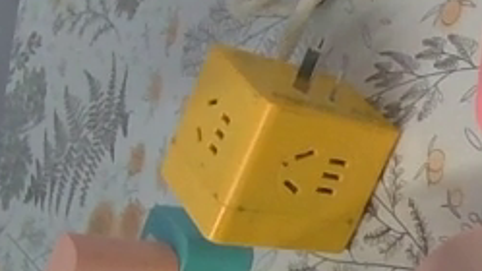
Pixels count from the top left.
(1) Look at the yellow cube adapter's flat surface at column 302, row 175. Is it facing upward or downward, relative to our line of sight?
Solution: down
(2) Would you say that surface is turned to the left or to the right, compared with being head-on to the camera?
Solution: right
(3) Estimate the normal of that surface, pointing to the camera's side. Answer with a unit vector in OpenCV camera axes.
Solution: (0.34, 0.44, -0.83)
